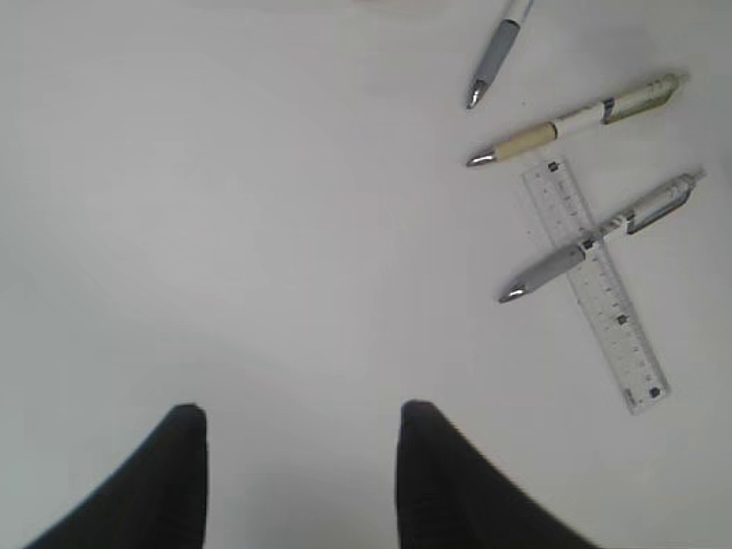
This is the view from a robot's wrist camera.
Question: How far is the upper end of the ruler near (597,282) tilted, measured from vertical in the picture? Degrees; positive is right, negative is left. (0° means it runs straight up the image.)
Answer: -23

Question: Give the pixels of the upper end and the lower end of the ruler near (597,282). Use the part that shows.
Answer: (545,162) and (652,410)

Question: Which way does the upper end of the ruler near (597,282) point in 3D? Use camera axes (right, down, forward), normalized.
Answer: x=-0.39, y=-0.92, z=-0.06

